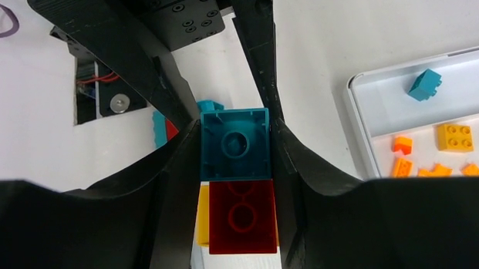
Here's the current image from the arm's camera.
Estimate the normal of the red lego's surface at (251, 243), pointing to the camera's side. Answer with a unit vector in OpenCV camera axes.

[-0.15, 0.00, -0.99]

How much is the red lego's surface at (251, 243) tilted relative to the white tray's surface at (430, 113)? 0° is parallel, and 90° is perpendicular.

11°

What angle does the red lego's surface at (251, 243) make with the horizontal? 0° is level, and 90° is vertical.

12°

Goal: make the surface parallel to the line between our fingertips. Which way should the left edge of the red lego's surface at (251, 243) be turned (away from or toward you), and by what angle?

turn it 7° toward me

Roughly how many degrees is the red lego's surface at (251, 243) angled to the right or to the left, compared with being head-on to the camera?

7° left

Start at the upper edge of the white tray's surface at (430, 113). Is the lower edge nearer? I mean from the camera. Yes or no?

yes

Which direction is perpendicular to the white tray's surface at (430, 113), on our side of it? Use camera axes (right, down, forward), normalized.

[-0.10, -0.19, -0.98]

